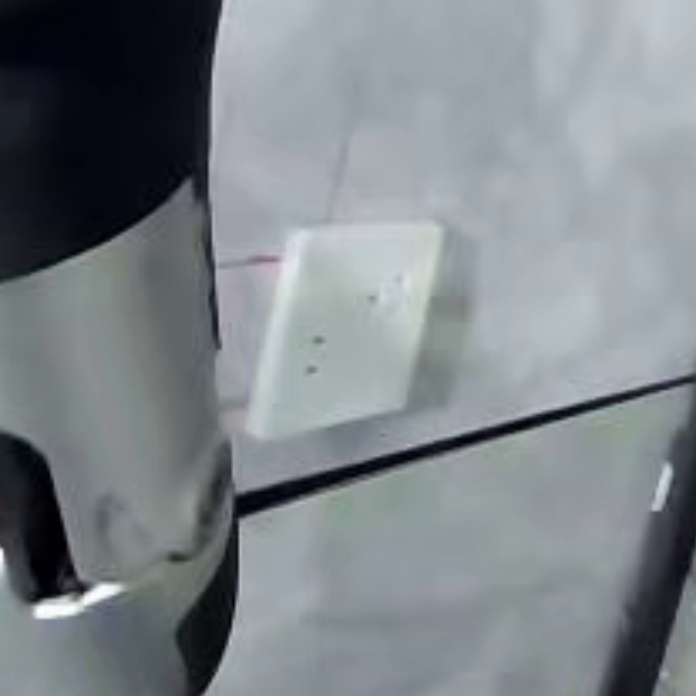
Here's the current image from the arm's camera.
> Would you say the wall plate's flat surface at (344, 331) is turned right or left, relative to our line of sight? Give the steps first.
Normal (right, down, forward): [0.66, 0.41, -0.63]
Result: Right
